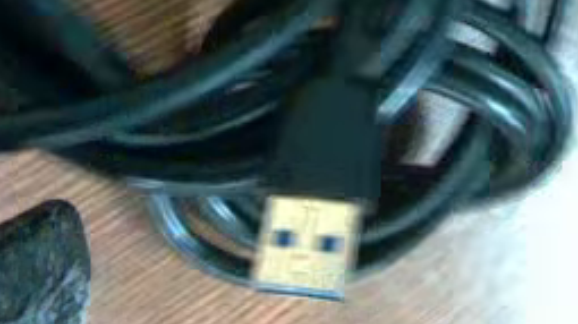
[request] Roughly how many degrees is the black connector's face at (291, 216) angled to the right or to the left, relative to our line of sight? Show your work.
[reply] Normal (right, down, forward): (-0.09, -0.27, -0.96)
Result: to the left by 5°
